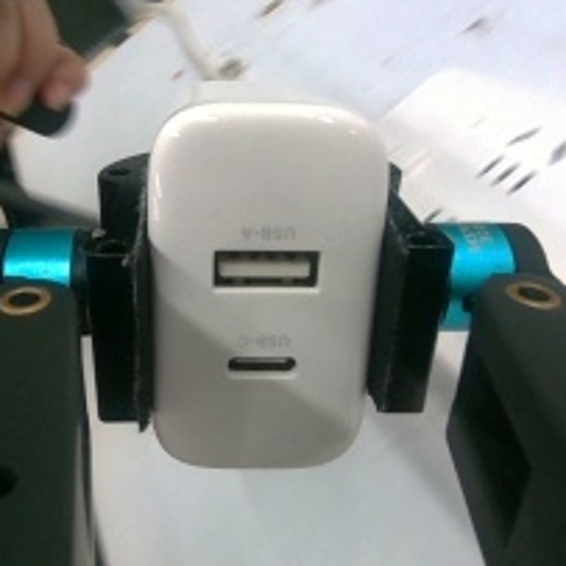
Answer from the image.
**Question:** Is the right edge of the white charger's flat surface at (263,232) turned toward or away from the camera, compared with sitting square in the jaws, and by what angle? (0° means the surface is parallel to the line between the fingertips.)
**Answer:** toward by 2°

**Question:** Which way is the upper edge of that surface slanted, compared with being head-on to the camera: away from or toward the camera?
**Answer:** toward

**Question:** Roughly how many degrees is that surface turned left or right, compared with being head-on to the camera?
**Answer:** right by 5°

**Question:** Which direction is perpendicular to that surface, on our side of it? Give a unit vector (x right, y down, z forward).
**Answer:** [0.11, 0.35, -0.93]

